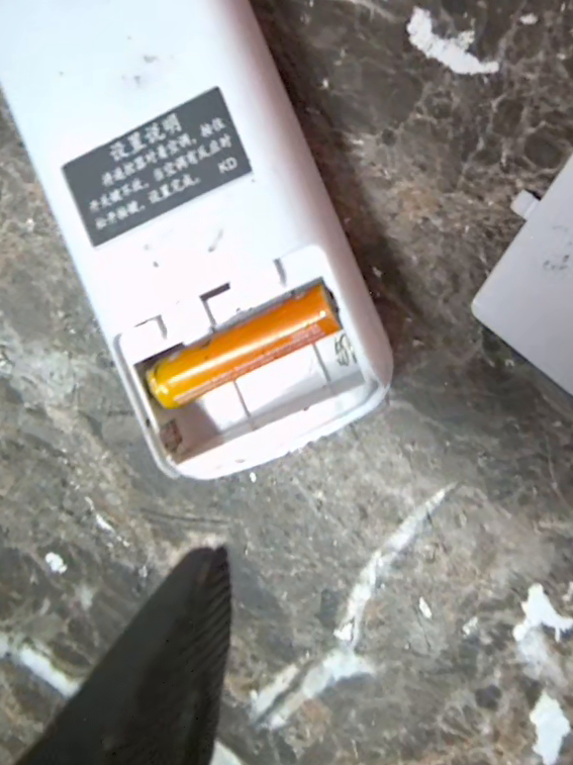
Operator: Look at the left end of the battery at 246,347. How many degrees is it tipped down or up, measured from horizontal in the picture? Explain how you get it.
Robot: Ends: left 152,393; right 333,303
Result: 26° down.
